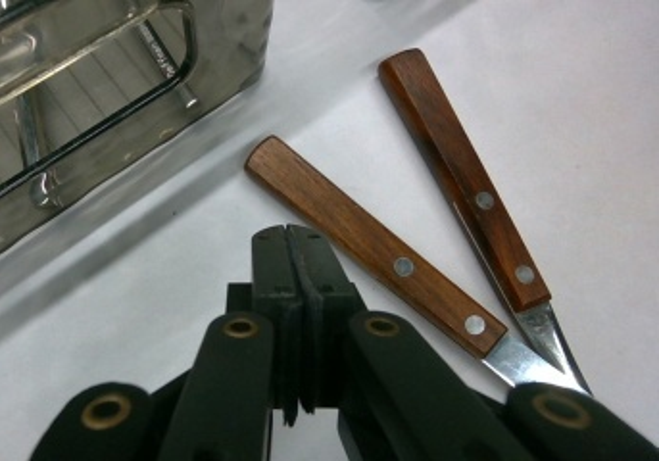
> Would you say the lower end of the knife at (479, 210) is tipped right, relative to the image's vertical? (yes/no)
Yes
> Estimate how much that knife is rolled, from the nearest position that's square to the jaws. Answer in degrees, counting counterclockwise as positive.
25
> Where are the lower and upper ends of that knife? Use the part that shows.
(576, 393) and (395, 53)
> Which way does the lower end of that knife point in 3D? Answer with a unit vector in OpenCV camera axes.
x=0.41, y=0.91, z=-0.10
